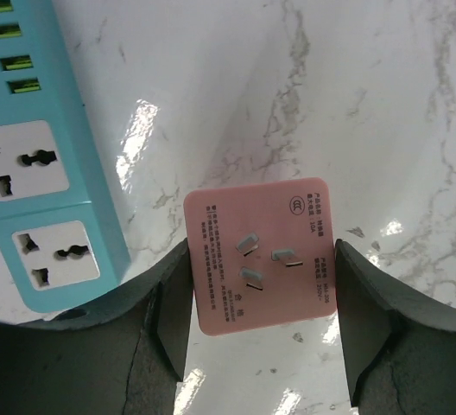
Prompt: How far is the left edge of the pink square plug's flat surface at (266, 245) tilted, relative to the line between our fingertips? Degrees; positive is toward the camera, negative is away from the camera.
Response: 10

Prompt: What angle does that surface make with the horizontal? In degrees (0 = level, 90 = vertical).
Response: 14 deg

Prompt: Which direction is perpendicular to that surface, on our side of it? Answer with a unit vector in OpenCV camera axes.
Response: x=0.05, y=0.05, z=-1.00

